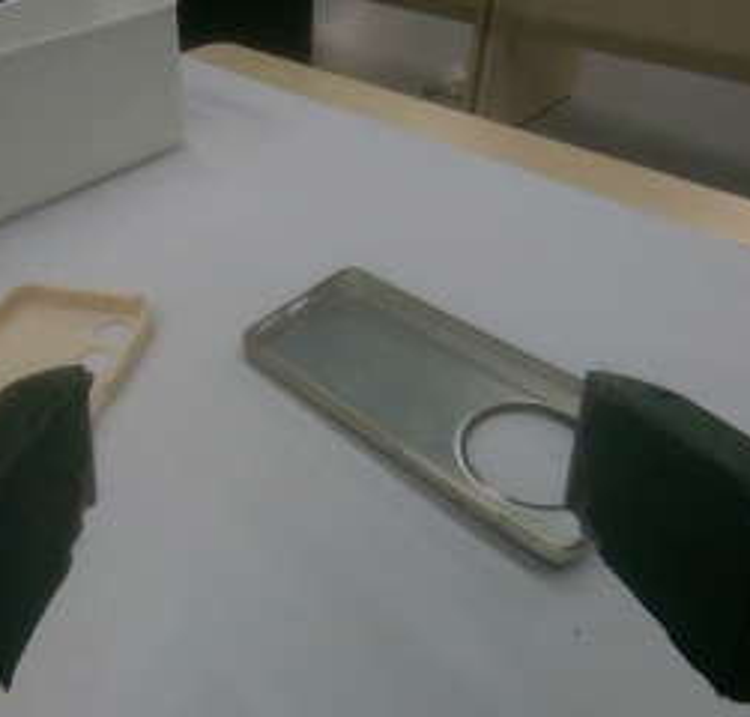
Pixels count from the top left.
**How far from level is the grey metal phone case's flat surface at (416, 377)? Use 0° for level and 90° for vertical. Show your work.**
Normal (right, down, forward): x=0.06, y=-0.73, z=-0.68
Up: x=0.06, y=-0.73, z=-0.68
Result: 1 degree

